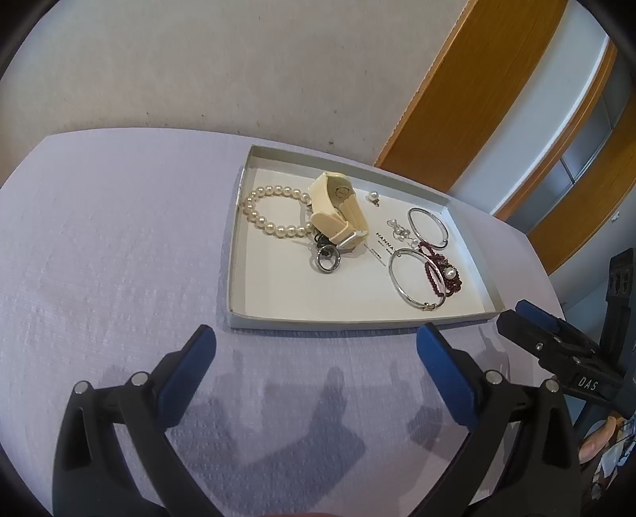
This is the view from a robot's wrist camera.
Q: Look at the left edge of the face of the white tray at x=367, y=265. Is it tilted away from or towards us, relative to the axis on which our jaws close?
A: Towards
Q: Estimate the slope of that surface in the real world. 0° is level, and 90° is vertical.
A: 0 degrees
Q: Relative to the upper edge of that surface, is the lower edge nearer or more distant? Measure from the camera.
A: Nearer
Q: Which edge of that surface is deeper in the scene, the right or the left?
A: The right edge
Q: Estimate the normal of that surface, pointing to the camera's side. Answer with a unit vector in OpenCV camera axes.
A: (0.33, -0.56, -0.76)
